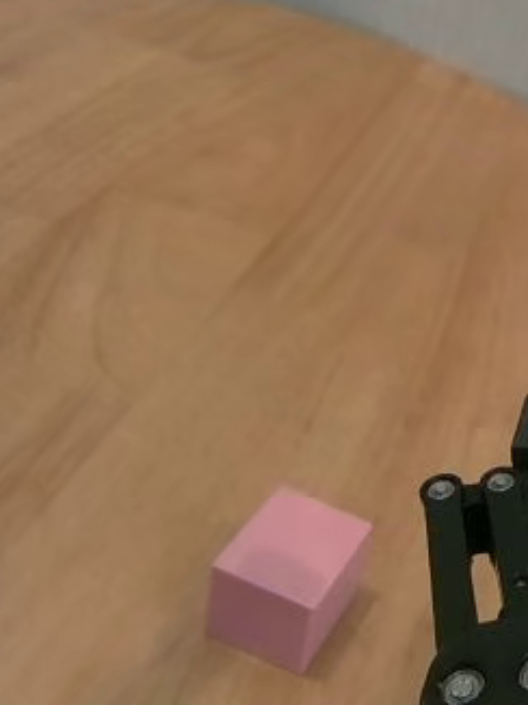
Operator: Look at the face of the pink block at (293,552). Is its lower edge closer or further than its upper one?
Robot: closer
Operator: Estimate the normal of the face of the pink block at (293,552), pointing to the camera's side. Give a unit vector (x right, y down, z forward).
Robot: x=0.05, y=-0.72, z=-0.69
